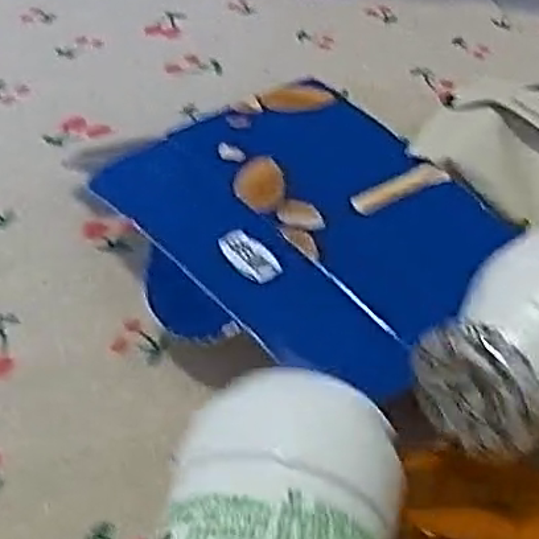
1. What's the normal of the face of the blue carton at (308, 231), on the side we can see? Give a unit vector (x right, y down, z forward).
x=0.10, y=-0.67, z=-0.74
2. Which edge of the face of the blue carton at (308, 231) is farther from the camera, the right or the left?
right
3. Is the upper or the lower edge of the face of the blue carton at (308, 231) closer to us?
lower
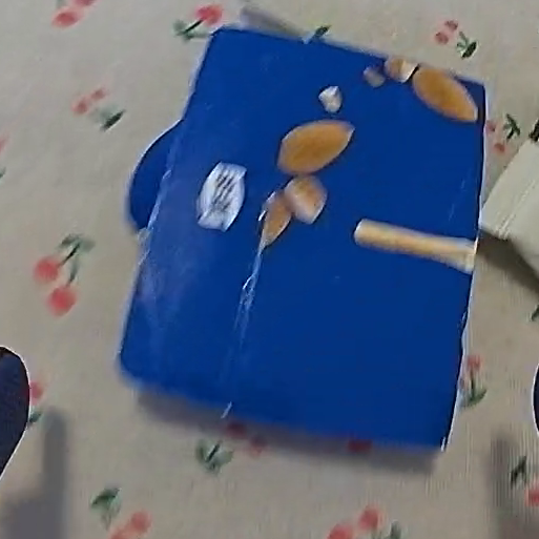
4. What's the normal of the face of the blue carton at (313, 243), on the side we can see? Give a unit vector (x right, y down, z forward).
x=0.11, y=-0.23, z=-0.97
